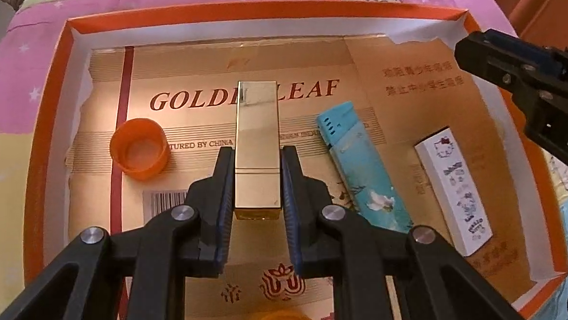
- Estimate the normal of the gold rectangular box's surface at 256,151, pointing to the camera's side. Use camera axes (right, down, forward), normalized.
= x=0.04, y=-0.36, z=-0.93
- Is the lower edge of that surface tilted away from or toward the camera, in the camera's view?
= toward
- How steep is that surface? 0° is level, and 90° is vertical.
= 6 degrees
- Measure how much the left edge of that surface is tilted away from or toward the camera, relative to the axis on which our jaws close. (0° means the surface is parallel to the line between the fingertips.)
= 3 degrees away
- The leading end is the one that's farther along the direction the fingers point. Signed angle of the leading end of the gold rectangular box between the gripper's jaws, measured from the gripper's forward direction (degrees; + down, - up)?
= -38
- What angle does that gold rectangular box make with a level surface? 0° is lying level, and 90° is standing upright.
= 1 degree
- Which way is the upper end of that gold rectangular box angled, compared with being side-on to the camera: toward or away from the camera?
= away
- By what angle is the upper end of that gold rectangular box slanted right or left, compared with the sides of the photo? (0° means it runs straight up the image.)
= 0 degrees
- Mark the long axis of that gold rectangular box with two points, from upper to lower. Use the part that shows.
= 257,81 and 257,218
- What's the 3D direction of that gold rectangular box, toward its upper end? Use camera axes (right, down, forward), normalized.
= x=-0.04, y=-0.93, z=0.36
